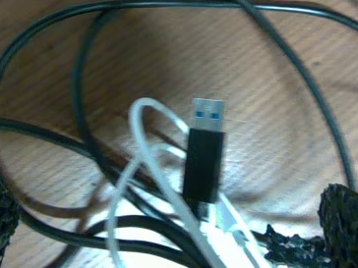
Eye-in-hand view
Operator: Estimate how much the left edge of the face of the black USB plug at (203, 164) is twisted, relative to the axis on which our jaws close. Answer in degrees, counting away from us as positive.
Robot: 12
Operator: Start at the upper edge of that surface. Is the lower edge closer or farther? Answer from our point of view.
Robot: farther
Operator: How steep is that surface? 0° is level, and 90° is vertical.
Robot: 24°
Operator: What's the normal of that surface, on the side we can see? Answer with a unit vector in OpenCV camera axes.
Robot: [-0.18, 0.22, -0.96]
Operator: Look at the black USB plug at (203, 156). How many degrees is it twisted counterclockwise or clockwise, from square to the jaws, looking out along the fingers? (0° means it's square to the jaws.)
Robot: 4° CW
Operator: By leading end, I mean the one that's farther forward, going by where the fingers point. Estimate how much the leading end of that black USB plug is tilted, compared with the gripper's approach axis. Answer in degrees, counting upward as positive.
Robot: 69
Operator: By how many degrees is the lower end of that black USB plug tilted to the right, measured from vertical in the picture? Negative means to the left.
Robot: -5
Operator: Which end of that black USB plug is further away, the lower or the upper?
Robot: lower
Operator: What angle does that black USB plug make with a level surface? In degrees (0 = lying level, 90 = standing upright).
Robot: 4°
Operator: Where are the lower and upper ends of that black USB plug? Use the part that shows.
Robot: (197, 217) and (209, 99)
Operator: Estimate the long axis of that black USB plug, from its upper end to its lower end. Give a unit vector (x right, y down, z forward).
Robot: [-0.09, 0.97, 0.21]
